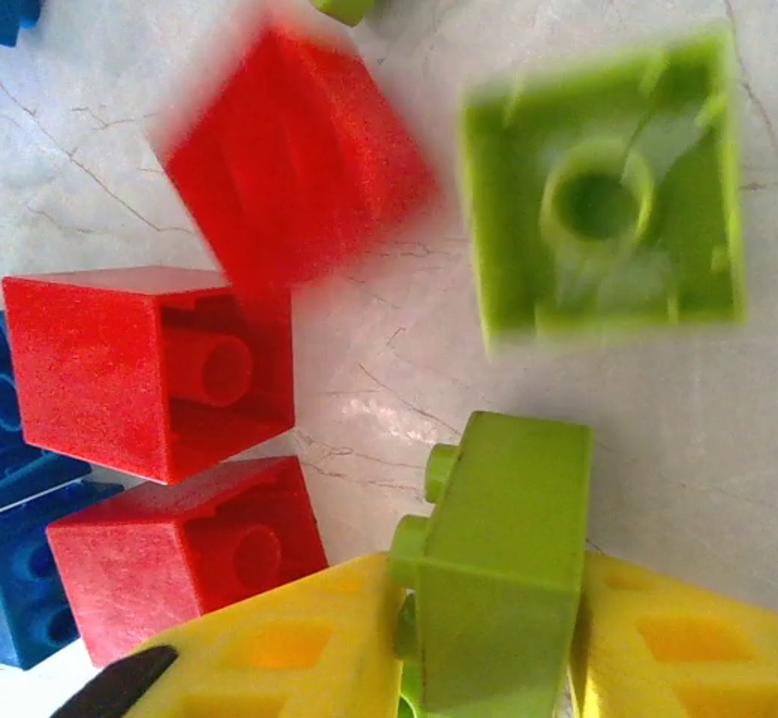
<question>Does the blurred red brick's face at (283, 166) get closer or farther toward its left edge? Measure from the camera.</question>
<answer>Farther</answer>
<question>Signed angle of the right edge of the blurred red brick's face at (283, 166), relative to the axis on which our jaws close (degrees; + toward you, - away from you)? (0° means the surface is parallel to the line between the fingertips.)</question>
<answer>24</answer>
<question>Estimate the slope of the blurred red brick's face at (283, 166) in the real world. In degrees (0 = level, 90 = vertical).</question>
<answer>4°</answer>
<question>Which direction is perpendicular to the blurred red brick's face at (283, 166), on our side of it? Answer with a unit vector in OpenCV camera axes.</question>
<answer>(-0.54, 0.25, -0.81)</answer>
